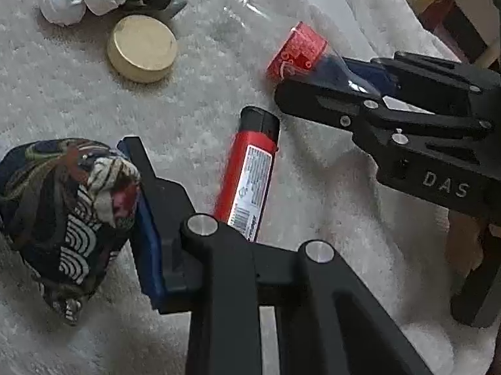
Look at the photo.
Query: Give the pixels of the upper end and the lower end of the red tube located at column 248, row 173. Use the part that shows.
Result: column 262, row 107 and column 231, row 238
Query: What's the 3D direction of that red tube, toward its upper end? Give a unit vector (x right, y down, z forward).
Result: x=0.18, y=-0.84, z=0.50
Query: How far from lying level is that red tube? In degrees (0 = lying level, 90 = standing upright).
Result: 1 degree
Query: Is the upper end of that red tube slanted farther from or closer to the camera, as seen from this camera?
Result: Farther from the camera
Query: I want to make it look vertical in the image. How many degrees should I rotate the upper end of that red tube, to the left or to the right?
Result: Turn it 13 degrees to the left
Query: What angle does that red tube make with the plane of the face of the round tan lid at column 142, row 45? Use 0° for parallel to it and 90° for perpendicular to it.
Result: 3 degrees
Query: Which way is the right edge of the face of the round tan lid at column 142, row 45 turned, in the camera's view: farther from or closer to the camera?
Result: Farther from the camera
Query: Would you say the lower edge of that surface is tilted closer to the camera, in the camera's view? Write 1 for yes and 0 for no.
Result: 1
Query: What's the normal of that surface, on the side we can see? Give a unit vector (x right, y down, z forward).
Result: x=0.56, y=-0.28, z=-0.78
